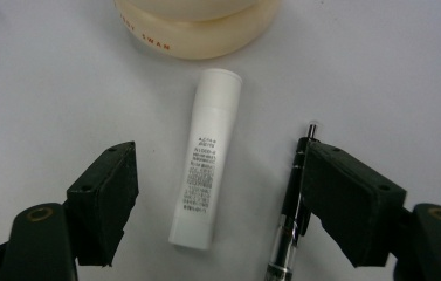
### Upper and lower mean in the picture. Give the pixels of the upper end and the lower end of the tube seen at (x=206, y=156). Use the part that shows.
(x=223, y=69) and (x=188, y=247)

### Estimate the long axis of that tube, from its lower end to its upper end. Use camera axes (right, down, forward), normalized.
[0.18, -0.96, 0.23]

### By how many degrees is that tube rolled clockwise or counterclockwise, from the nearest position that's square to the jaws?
clockwise by 13°

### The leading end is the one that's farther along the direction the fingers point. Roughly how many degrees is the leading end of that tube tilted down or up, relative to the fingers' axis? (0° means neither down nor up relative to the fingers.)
up by 60°

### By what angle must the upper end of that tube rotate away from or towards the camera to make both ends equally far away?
turn it towards the camera by 10°

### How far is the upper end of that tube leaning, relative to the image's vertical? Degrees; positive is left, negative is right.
-11

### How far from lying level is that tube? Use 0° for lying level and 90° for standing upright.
1°

